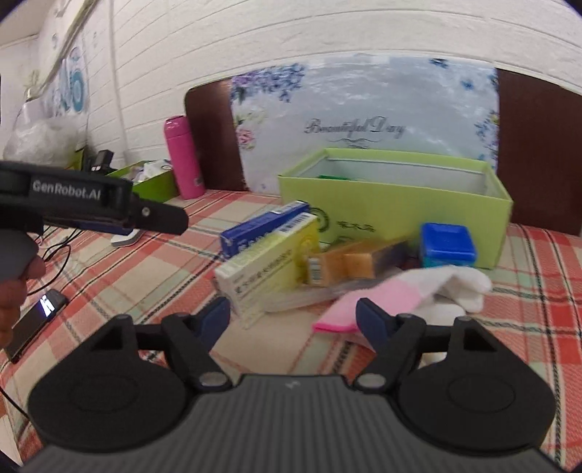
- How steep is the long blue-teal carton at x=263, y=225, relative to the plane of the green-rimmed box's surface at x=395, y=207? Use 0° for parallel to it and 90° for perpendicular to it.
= 78 degrees
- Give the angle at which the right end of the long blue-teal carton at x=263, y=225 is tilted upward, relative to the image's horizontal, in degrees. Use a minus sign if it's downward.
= 30
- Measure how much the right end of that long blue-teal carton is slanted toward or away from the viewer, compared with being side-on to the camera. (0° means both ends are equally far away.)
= 38 degrees away
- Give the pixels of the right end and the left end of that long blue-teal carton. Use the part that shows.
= x=306, y=200 and x=220, y=249
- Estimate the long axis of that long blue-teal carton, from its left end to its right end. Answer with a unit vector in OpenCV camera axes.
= [0.63, -0.42, 0.65]
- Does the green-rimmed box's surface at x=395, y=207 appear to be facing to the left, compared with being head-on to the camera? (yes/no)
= yes
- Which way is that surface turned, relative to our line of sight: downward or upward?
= down
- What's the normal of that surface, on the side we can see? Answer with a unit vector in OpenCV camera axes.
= [-0.47, 0.51, -0.72]
